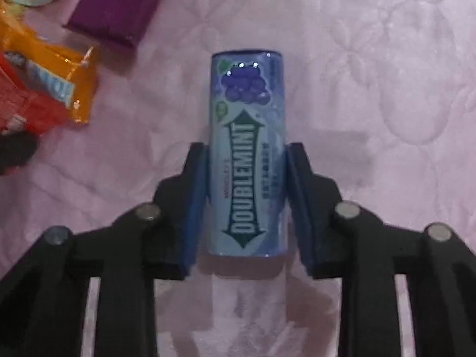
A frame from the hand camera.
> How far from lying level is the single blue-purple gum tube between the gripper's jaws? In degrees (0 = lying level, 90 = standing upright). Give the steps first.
Ends: lower (x=248, y=258); upper (x=245, y=50)
Axis, upper to lower (right, down, forward): (0.01, 1.00, 0.05)
Up: (-0.14, 0.01, -0.99)
Result: 3 degrees.
